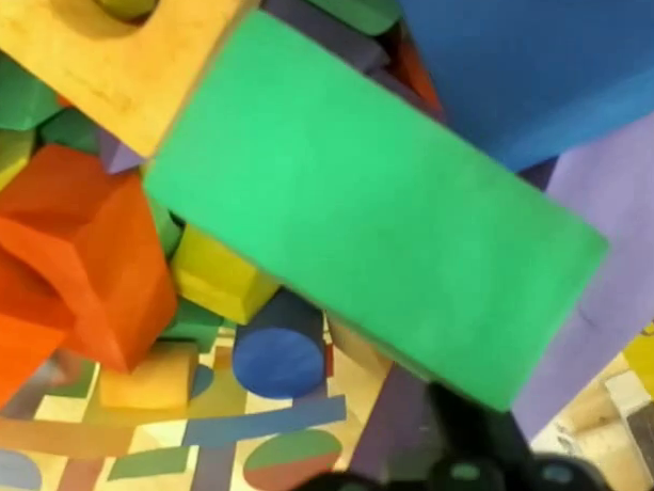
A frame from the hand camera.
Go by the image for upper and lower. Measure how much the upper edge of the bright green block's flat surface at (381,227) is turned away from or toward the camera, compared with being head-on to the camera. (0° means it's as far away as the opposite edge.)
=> Away from the camera by 5°.
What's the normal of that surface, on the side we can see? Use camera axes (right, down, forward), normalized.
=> x=-0.03, y=-0.07, z=-1.00
